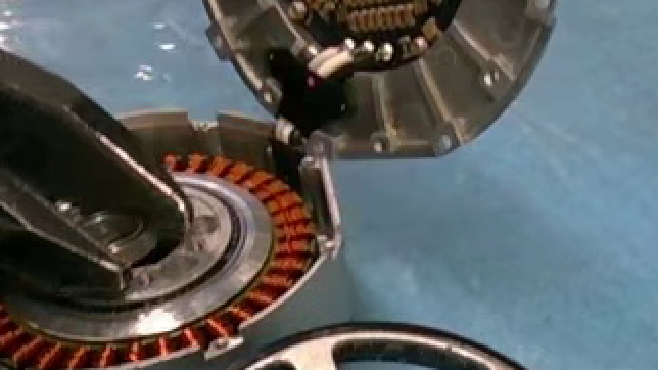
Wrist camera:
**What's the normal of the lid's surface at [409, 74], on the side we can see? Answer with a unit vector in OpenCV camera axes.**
[-0.34, 0.03, -0.94]

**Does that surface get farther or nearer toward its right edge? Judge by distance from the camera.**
nearer

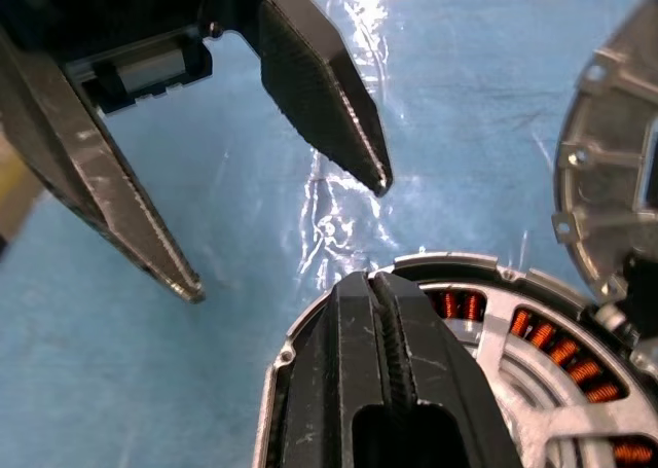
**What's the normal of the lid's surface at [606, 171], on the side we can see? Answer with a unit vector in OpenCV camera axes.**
[-0.62, 0.29, -0.73]

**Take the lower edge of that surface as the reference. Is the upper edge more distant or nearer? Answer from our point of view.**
nearer

